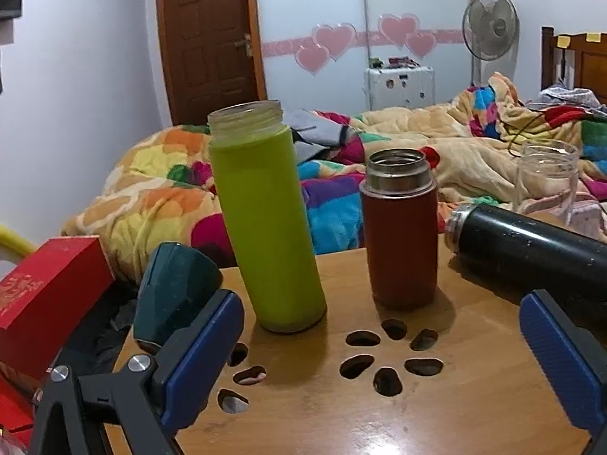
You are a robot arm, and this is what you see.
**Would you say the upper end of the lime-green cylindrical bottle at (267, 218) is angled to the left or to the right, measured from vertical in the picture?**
to the left

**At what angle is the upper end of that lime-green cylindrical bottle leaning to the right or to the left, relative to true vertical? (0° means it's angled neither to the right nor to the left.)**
0°

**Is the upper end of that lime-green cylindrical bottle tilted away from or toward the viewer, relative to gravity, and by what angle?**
2° away from the viewer

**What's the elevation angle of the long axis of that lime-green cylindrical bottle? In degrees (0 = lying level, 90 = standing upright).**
88°

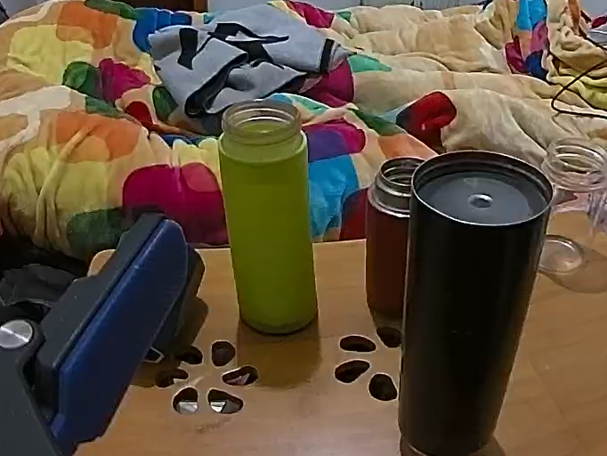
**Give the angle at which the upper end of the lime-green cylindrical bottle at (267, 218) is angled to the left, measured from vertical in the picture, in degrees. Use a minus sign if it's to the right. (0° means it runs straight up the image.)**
5

